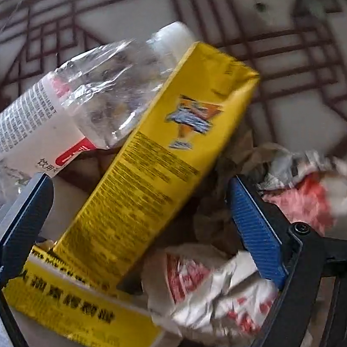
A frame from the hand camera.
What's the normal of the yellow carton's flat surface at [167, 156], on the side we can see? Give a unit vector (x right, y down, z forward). x=-0.06, y=0.02, z=-1.00
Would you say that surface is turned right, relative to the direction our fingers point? No
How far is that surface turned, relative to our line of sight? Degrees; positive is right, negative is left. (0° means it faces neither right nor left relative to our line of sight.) -5
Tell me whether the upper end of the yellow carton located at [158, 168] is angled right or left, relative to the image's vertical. Right
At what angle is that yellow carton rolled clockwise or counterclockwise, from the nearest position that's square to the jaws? Clockwise by 35 degrees
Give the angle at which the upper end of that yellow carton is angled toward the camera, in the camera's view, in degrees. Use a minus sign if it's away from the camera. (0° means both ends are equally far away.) 5
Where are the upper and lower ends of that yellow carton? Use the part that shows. [227, 54] and [81, 276]
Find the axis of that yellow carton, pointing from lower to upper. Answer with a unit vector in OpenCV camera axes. x=0.54, y=-0.84, z=-0.05
